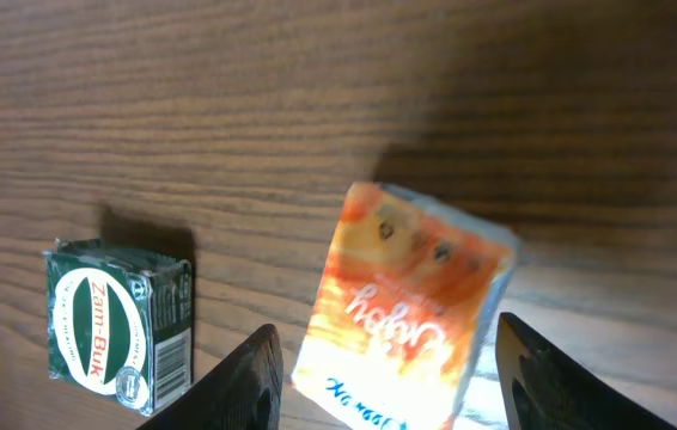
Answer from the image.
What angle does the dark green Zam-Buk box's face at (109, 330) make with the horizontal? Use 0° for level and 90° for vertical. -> 1 deg
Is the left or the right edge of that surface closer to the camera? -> Right
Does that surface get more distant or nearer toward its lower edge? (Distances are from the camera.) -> More distant
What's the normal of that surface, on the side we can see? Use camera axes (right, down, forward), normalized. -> (-0.43, 0.10, -0.90)
